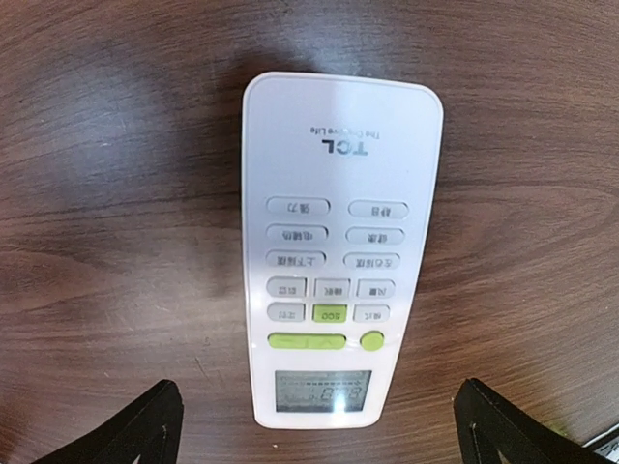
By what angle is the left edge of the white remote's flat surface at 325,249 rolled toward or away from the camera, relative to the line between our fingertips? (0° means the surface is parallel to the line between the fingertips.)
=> toward the camera by 3 deg
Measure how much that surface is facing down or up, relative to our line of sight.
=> down by 25 deg
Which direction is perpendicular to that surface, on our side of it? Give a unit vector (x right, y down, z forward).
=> x=0.04, y=0.37, z=-0.93
